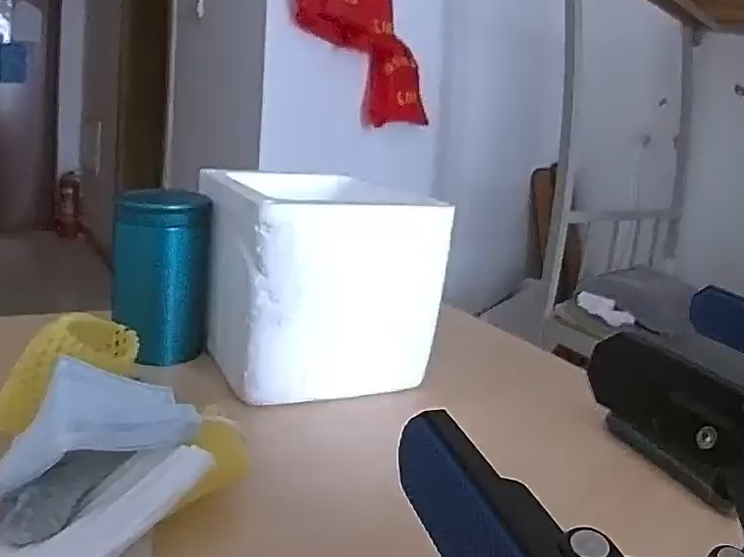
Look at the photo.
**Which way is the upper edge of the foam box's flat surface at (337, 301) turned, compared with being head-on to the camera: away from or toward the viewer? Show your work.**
Normal (right, down, forward): (0.48, 0.30, -0.83)
Result: Toward.

